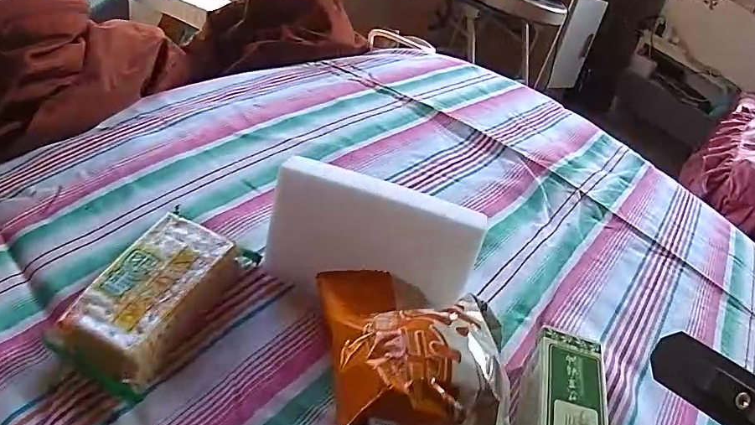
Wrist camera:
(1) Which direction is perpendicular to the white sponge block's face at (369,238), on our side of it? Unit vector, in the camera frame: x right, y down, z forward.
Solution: x=-0.17, y=0.28, z=-0.94
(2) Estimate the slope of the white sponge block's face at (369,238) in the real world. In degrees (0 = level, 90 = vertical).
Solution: 75°
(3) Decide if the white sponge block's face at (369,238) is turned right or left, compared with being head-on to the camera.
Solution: left
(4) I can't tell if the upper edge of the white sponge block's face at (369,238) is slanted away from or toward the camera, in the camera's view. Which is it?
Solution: toward the camera
